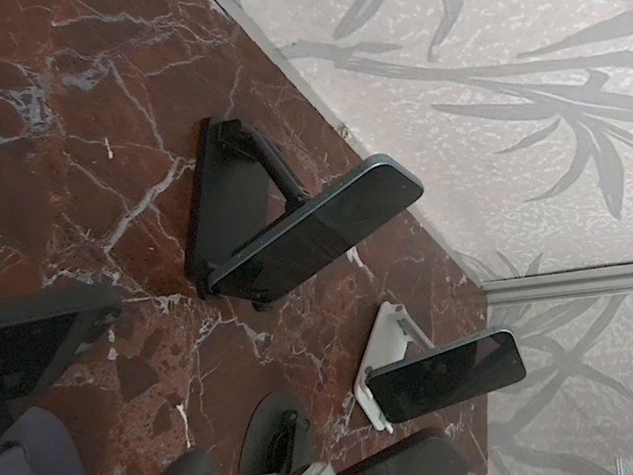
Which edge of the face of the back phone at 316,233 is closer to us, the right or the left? left
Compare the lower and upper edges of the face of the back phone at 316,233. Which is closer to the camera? upper
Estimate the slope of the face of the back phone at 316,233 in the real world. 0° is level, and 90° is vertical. 65 degrees
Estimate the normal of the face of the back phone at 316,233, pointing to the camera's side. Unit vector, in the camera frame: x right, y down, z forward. [0.32, 0.83, -0.47]
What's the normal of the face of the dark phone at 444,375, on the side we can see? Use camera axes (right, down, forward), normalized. [-0.07, 0.60, -0.79]
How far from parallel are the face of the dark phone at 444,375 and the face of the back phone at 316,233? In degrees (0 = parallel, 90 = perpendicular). 32 degrees
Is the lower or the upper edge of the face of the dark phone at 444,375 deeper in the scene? lower
